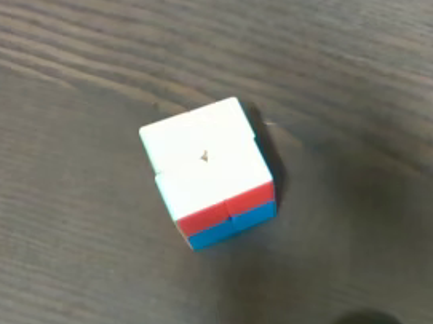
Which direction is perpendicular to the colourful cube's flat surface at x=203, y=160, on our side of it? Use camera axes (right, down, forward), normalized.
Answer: (-0.08, -0.42, -0.90)
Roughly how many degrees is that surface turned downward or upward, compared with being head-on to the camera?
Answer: 25° upward.
